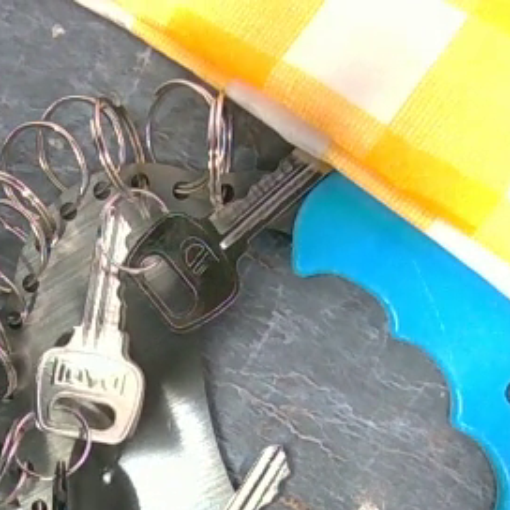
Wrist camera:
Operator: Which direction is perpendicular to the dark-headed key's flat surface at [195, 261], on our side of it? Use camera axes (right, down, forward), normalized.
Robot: (-0.07, -0.11, -0.99)
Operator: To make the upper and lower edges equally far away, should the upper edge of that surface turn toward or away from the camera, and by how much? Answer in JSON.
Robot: {"turn": "toward", "degrees": 6}
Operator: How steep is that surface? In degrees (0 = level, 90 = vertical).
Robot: 3°
